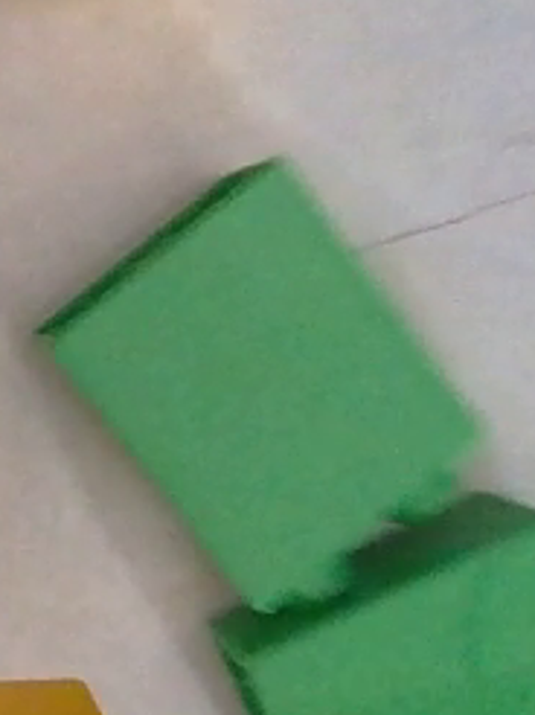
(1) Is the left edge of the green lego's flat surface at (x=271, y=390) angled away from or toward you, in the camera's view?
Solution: toward me
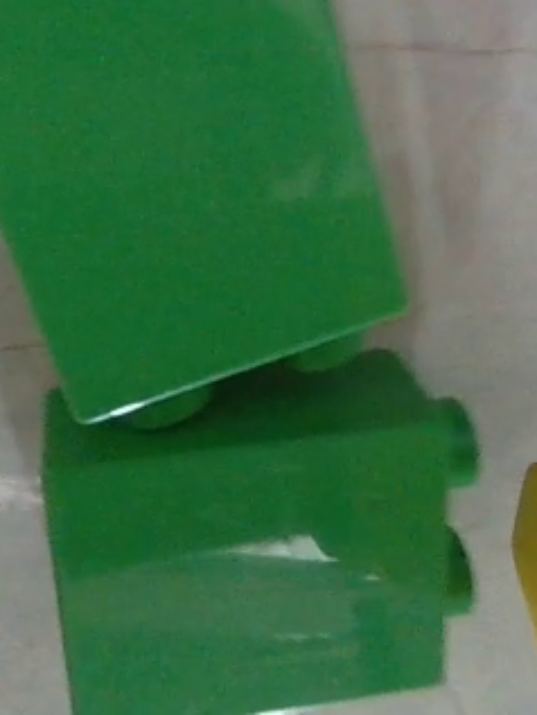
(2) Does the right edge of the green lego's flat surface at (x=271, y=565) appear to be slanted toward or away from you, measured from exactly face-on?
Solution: away from me
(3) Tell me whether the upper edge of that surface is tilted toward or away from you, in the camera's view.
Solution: toward me
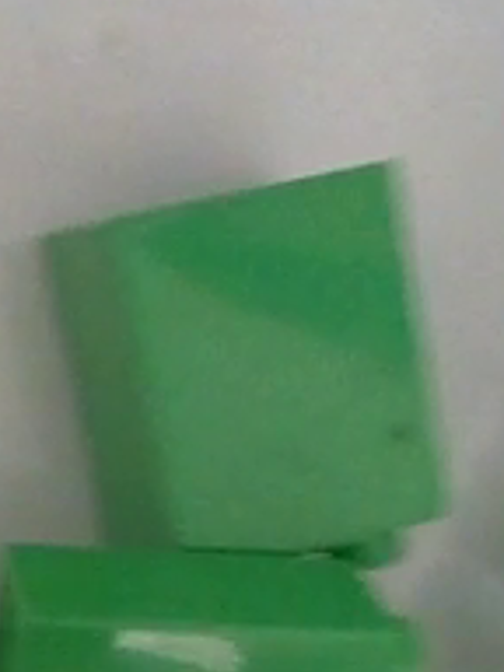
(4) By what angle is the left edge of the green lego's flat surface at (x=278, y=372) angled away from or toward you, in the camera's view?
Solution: 21 deg toward me
